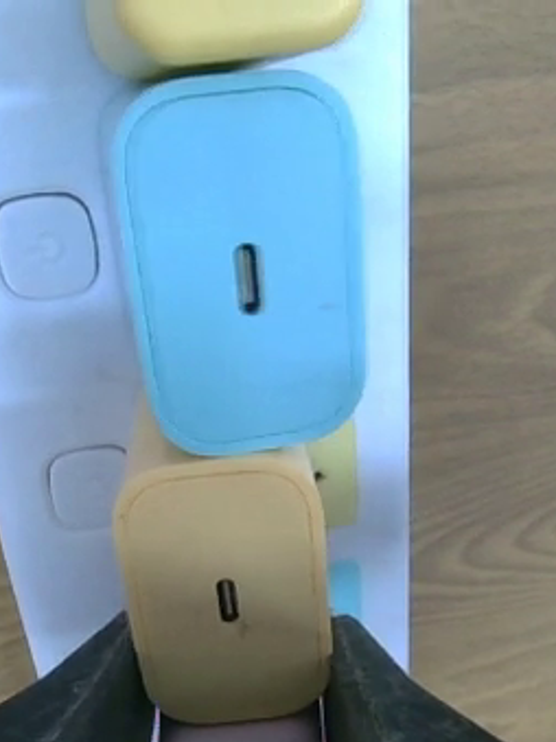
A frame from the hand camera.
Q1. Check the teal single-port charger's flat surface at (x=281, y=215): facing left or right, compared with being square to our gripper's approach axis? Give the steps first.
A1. Normal (right, down, forward): (0.18, 0.26, -0.95)
Fingers: (-0.01, -0.64, 0.77)
Result: Right

